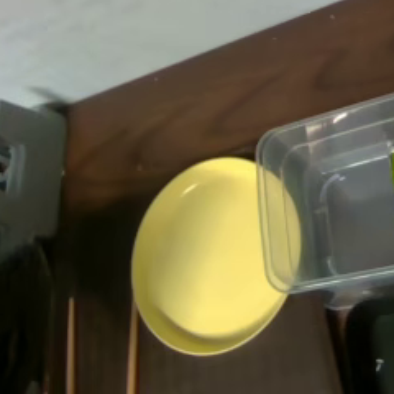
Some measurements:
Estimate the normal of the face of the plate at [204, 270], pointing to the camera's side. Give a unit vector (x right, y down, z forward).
x=-0.54, y=-0.26, z=-0.80
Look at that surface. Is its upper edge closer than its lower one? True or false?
False
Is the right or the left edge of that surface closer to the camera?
The right edge
